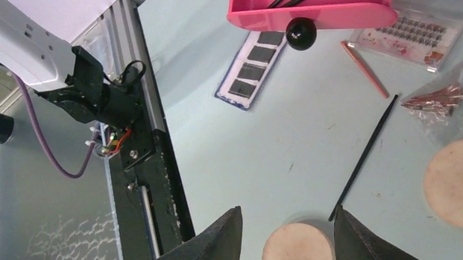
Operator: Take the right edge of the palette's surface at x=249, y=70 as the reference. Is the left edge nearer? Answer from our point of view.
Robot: no
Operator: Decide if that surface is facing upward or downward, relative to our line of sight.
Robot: upward
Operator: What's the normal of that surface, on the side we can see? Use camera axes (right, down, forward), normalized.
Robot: (-0.58, -0.34, -0.74)
